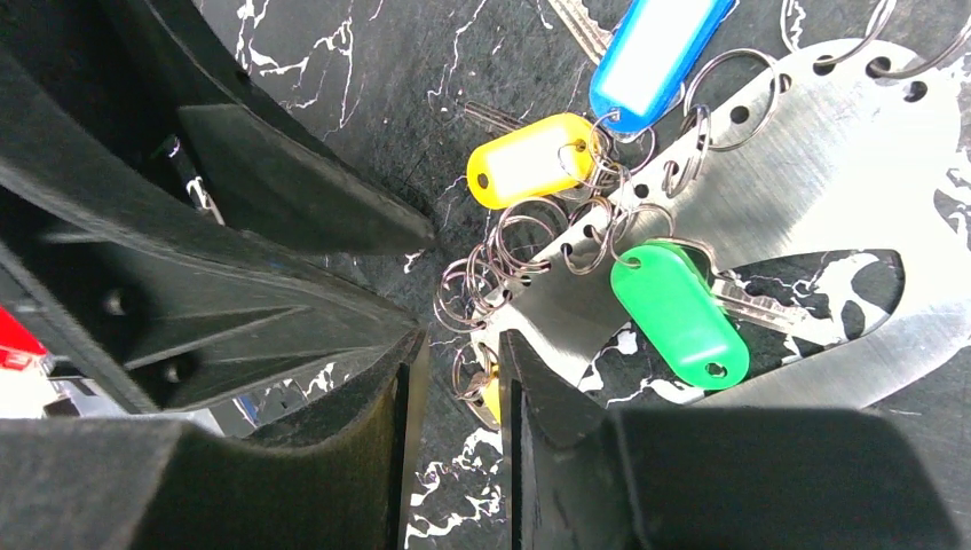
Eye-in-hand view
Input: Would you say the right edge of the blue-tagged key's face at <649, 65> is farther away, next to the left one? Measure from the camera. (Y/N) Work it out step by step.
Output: Normal (right, down, forward): [-0.57, 0.21, -0.79]
Result: N
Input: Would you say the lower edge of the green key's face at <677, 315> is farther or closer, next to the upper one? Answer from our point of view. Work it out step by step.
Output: Normal (right, down, forward): [-0.53, 0.34, -0.78]
Result: Farther
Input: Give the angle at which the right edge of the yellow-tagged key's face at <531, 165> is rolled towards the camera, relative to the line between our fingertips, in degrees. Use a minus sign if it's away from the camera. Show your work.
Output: Normal (right, down, forward): [-0.61, 0.19, -0.77]
Line between the fingertips: [1.00, -0.01, 0.01]
Result: 39
